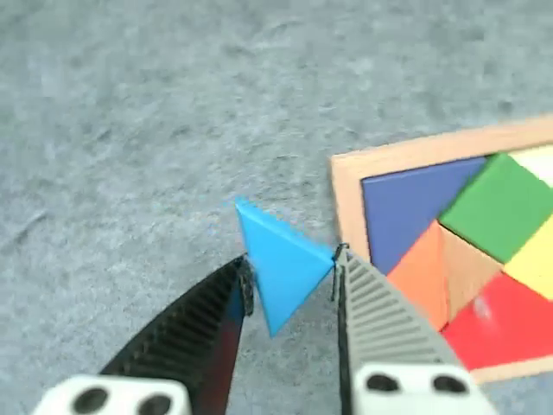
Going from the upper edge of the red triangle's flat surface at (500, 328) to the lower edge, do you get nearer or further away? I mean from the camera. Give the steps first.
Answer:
Normal (right, down, forward): (-0.01, 0.33, -0.95)
Result: further away
